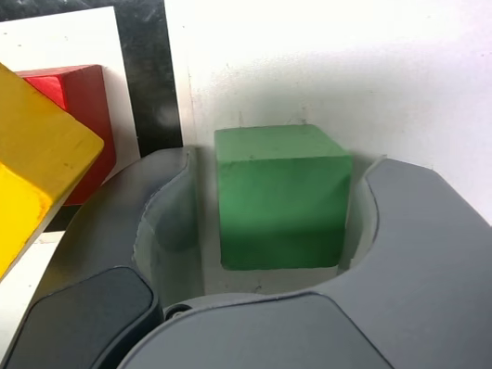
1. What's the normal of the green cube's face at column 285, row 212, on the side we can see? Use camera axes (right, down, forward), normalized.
x=0.11, y=0.30, z=-0.95
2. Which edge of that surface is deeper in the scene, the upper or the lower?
lower
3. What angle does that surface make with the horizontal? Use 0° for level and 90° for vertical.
5 degrees
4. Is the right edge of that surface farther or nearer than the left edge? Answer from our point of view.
farther
